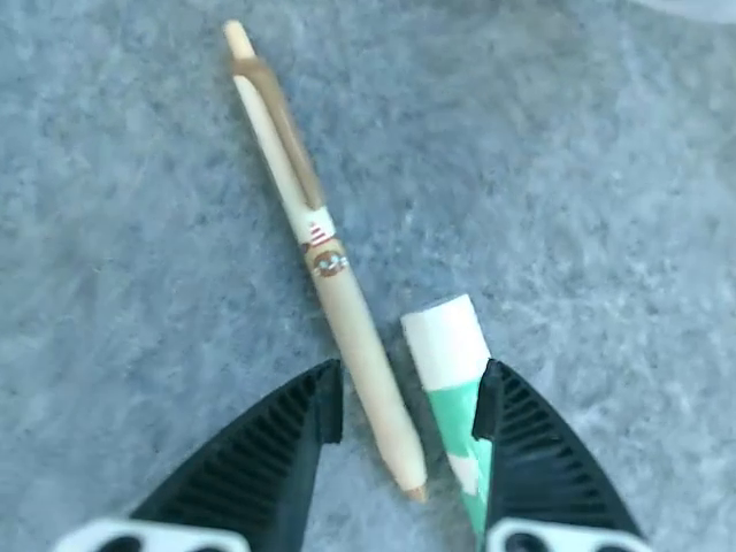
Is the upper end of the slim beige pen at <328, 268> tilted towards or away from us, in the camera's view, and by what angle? 0 degrees
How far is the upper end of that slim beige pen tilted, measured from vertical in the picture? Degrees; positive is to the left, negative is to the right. 21
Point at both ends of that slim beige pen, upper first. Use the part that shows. <231, 20> and <420, 502>
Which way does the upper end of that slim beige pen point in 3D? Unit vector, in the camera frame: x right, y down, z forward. (-0.36, -0.93, -0.03)
